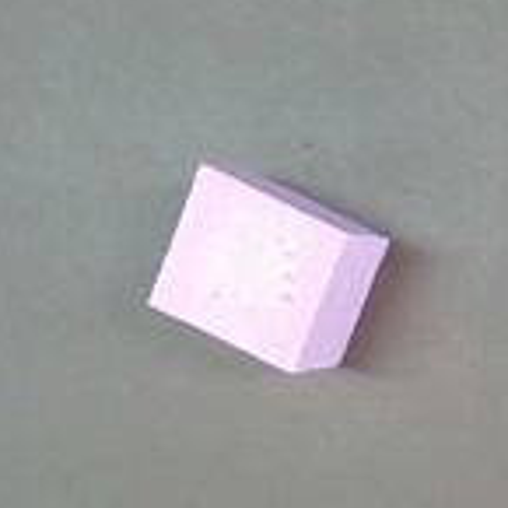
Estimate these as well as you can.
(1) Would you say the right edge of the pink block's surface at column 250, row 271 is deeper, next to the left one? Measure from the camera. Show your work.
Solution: Normal (right, down, forward): [-0.36, -0.03, -0.93]
Result: No
